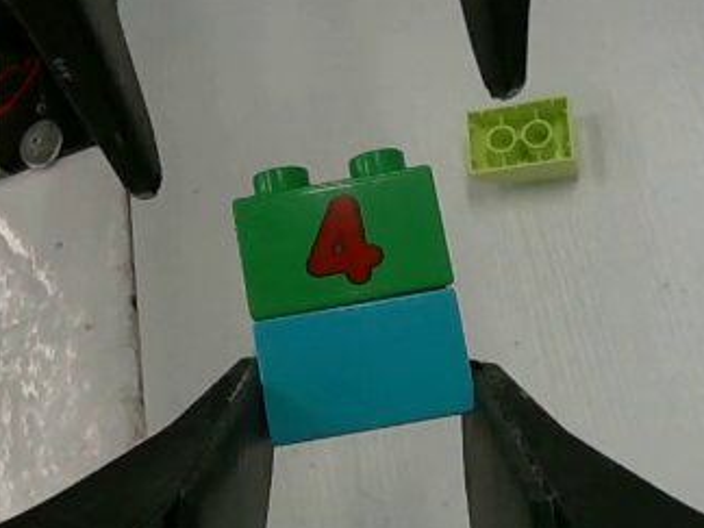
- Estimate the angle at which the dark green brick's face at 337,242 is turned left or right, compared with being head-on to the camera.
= 2 degrees left
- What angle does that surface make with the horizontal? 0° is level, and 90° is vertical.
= 22 degrees
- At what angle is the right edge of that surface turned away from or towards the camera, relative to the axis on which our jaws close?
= 1 degree away
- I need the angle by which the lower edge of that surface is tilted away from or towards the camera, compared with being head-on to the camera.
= 9 degrees towards
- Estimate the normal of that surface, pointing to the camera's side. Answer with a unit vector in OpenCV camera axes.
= (-0.01, -0.12, -0.99)
